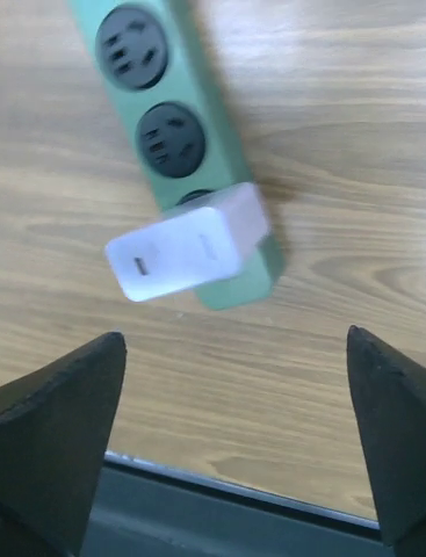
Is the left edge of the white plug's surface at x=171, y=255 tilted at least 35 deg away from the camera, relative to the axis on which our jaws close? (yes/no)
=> No.
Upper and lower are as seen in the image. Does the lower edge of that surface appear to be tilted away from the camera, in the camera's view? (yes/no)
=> Yes.
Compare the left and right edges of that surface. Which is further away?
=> The left edge.
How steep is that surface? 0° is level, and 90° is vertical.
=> 2 deg.
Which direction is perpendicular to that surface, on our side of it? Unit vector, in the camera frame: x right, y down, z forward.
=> [-0.32, 0.34, -0.88]
